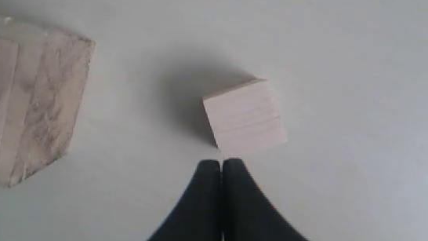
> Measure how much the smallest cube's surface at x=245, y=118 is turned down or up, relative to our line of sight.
4° down
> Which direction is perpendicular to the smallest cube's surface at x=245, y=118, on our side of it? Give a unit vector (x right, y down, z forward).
[0.00, 0.07, -1.00]
